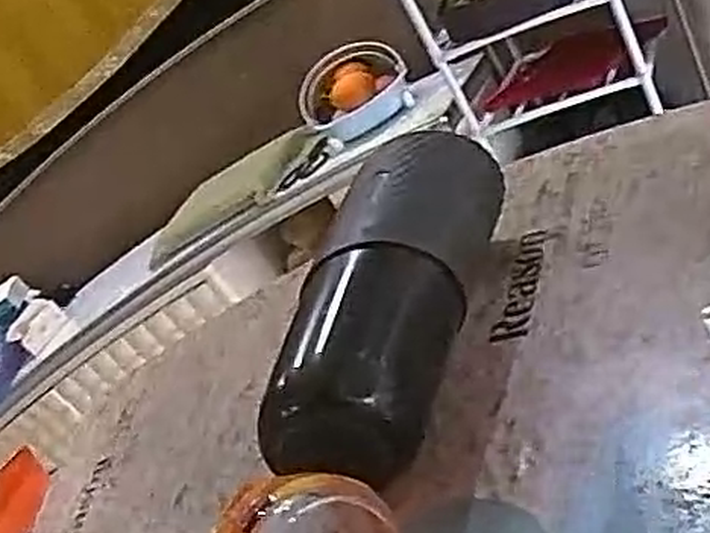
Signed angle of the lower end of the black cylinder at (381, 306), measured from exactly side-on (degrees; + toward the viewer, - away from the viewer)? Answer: 42
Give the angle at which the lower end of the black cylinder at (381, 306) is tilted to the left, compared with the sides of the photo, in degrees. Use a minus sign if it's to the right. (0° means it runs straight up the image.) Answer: 19
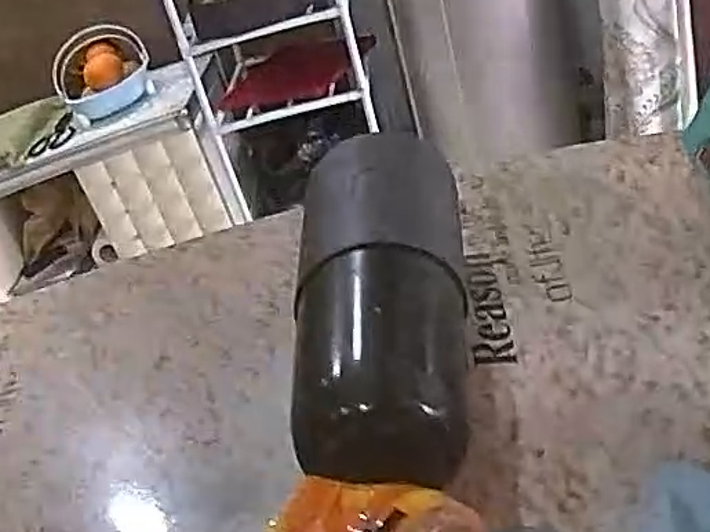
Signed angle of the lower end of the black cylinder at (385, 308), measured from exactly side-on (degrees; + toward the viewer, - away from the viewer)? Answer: 45
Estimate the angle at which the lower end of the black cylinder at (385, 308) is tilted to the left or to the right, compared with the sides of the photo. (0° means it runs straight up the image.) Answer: left by 1 deg
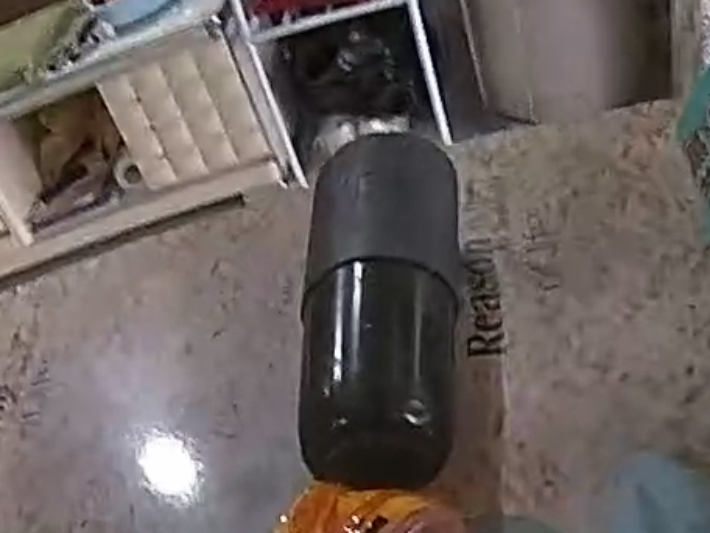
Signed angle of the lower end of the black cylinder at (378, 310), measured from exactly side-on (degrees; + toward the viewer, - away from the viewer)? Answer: 38
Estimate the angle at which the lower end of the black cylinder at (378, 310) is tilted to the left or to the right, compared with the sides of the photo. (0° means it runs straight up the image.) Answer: 0 deg
